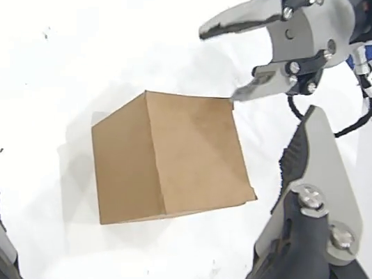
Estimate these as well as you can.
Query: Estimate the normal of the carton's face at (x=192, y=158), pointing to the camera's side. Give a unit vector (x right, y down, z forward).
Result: (0.61, -0.30, -0.74)
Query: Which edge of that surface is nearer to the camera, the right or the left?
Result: left
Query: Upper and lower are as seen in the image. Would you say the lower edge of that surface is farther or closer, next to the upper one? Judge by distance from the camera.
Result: closer
